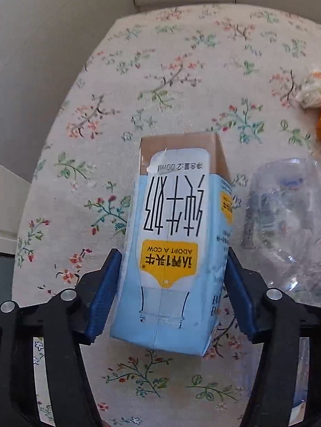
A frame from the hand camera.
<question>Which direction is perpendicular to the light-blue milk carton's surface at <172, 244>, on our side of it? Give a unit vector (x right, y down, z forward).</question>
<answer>[-0.32, -0.27, -0.91]</answer>
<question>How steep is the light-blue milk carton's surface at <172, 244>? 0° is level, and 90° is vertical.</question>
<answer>10°.</answer>
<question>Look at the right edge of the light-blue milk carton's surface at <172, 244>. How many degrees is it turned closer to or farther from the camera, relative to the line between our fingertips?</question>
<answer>16° closer.</answer>
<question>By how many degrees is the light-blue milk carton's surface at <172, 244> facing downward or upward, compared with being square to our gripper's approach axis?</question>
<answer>35° up.</answer>
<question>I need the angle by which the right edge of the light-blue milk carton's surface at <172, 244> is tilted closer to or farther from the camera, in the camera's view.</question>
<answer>16° closer.</answer>
